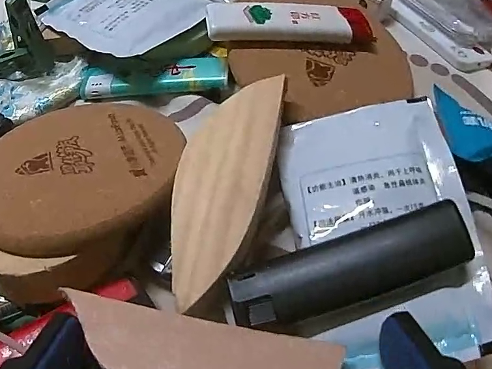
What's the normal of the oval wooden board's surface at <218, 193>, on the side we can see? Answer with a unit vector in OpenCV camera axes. (-0.09, -0.49, -0.87)
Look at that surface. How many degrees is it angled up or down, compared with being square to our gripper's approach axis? up by 42 degrees
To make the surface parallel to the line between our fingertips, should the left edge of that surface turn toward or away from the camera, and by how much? turn it toward the camera by 8 degrees
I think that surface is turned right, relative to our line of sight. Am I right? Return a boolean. false
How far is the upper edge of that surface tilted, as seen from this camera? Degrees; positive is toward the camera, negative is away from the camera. -29
